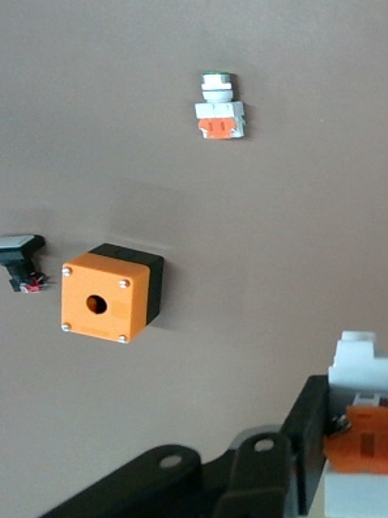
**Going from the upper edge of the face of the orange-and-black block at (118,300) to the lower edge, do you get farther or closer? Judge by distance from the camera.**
farther

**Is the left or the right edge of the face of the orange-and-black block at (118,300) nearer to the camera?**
right

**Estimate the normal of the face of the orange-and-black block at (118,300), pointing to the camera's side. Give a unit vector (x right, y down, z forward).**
[-0.41, 0.34, -0.85]

